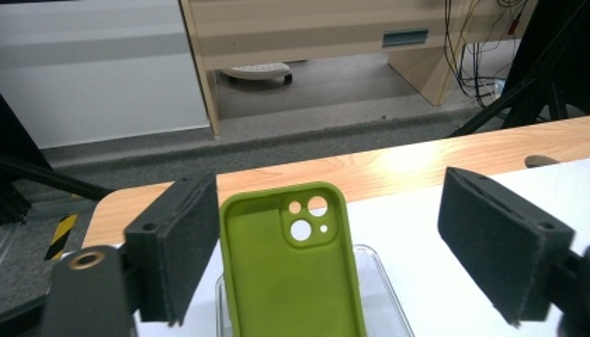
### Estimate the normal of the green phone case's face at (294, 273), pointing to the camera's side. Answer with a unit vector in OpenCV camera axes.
x=0.15, y=-0.10, z=-0.98

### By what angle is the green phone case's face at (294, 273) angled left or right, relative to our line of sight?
right by 9°

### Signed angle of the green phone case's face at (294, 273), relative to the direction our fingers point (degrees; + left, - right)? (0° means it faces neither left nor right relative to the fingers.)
-10

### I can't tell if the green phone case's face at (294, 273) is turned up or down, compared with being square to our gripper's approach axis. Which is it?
up

